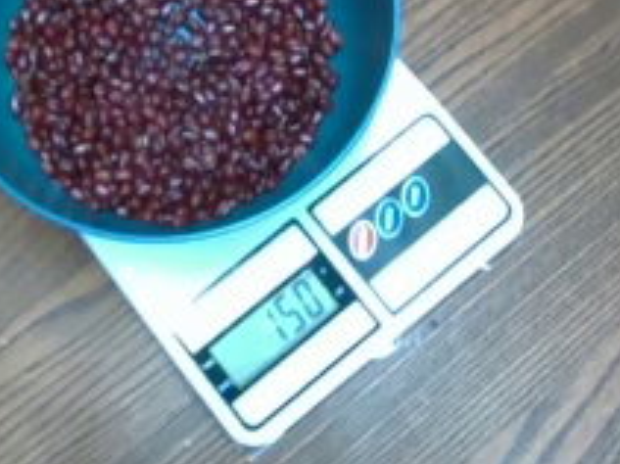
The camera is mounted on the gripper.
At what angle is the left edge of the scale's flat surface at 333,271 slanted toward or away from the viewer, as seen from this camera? 6 degrees toward the viewer
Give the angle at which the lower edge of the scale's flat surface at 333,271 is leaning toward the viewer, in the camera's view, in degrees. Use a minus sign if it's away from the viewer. 3
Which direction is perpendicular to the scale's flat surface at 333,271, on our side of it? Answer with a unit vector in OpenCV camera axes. (0.08, -0.10, -0.99)
